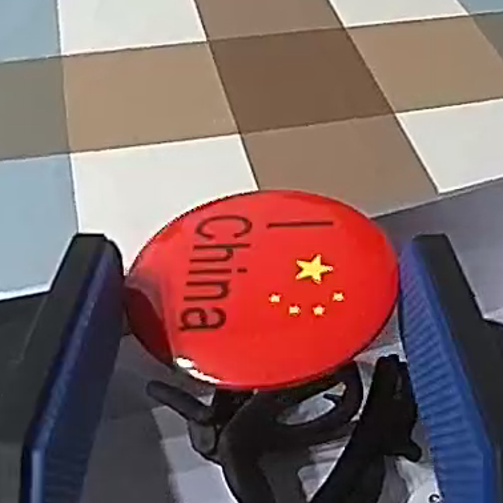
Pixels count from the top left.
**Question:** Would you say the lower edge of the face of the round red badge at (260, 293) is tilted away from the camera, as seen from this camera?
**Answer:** Nope

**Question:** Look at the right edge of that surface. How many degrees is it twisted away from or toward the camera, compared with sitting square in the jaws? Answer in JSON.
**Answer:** {"direction": "toward", "degrees": 6}

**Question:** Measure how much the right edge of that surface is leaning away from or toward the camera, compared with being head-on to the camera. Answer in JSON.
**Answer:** {"direction": "toward", "degrees": 6}

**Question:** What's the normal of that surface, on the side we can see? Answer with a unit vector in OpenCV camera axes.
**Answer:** [-0.10, -0.63, -0.77]

